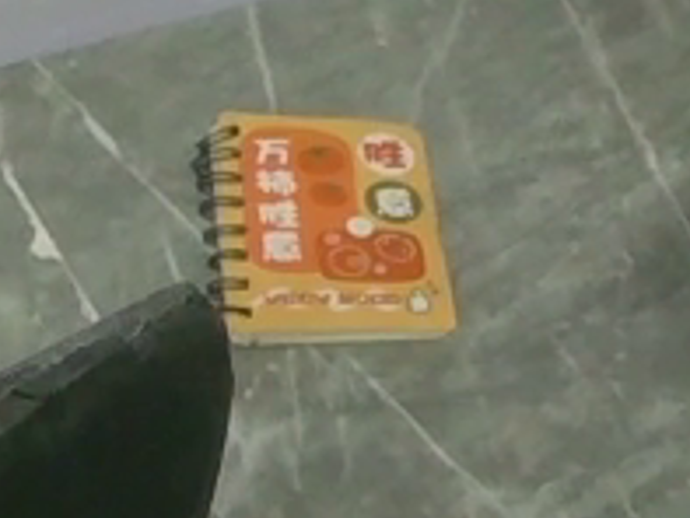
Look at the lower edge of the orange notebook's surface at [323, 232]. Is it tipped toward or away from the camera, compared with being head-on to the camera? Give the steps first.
Normal (right, down, forward): [0.17, -0.63, -0.75]
Result: Toward.
